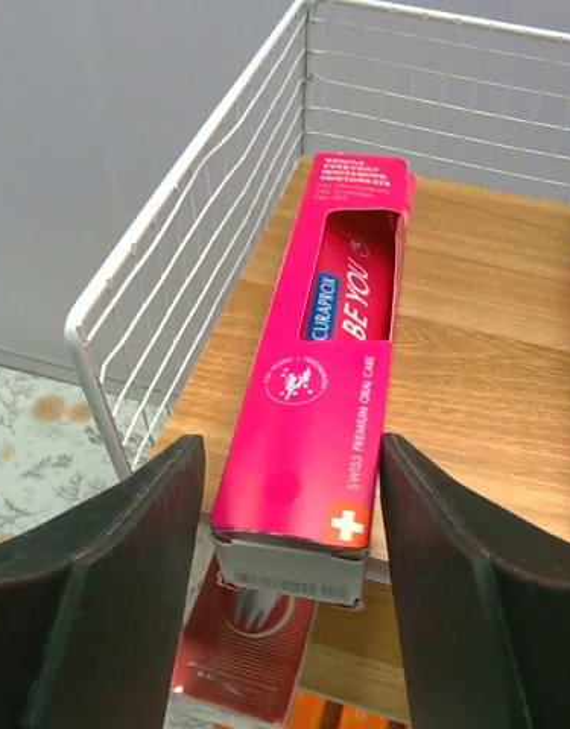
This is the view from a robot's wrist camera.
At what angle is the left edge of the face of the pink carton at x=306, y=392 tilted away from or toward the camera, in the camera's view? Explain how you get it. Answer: Normal (right, down, forward): (-0.09, -0.68, -0.73)
Result: away from the camera by 5 degrees
